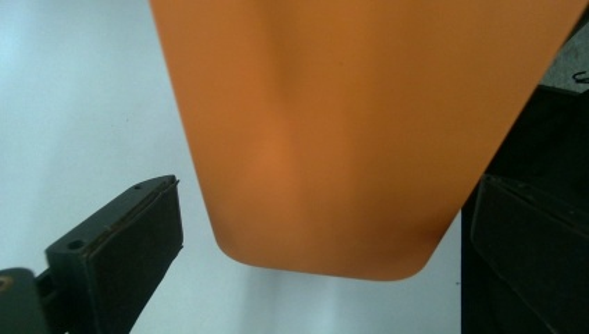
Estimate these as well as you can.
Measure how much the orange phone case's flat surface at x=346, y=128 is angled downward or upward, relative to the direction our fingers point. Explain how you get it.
Normal (right, down, forward): [-0.12, 0.68, -0.73]
Fingers: [0.00, -0.30, 0.95]
Result: Downward by 25 degrees
